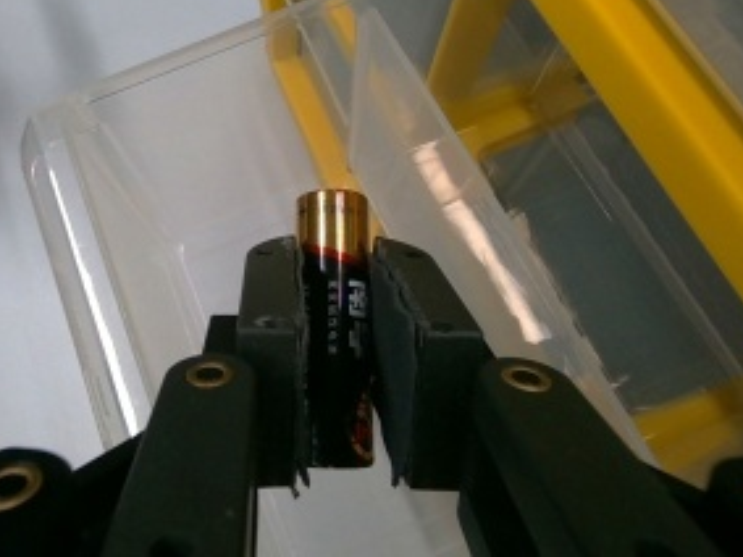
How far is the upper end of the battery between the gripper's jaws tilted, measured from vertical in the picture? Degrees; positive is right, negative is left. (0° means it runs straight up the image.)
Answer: -2
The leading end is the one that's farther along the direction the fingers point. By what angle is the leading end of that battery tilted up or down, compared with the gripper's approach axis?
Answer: Up by 59 degrees.
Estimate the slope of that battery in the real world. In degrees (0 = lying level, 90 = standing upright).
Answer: 8 degrees.
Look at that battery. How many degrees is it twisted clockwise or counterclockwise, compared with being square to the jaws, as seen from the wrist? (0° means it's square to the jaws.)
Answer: Counterclockwise by 1 degree.
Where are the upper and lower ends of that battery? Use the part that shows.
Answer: <332, 190> and <344, 466>
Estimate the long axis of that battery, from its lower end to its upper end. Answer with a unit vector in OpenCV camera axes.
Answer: [-0.05, -0.99, 0.16]
